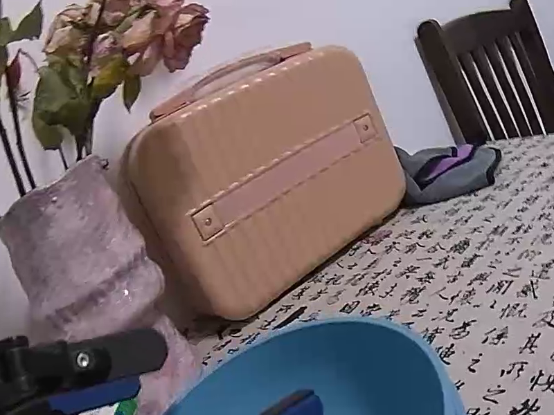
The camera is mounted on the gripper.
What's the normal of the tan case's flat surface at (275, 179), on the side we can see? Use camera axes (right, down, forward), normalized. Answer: x=0.46, y=-0.03, z=-0.89
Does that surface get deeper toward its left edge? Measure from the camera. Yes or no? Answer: No
